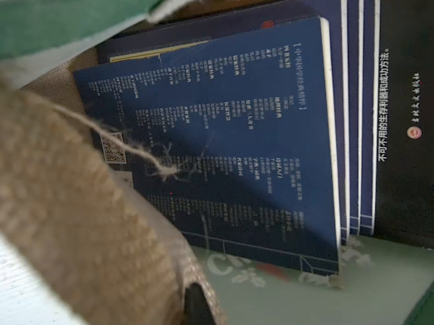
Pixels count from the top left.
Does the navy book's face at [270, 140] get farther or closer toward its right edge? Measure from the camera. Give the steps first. Normal (right, down, forward): (-0.40, 0.41, -0.82)
Result: closer
